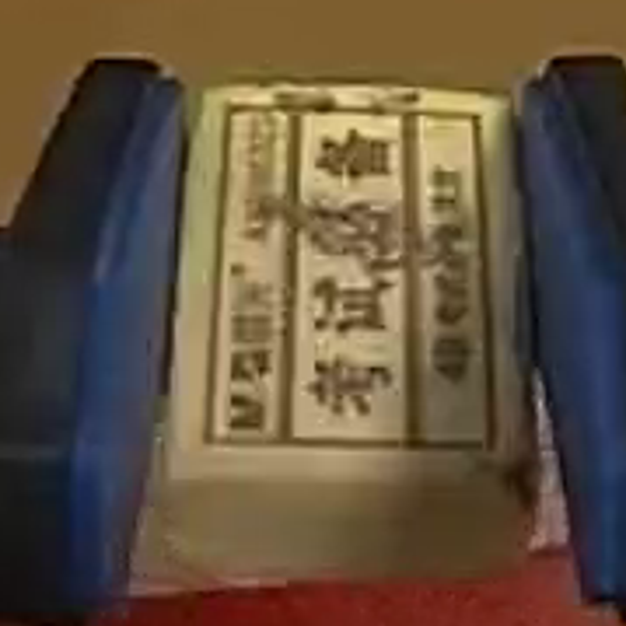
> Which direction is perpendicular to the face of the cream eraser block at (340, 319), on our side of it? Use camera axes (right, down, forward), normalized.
(0.03, -0.43, -0.90)
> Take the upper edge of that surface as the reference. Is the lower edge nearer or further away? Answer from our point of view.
nearer
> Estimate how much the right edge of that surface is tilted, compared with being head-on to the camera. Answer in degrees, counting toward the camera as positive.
-3
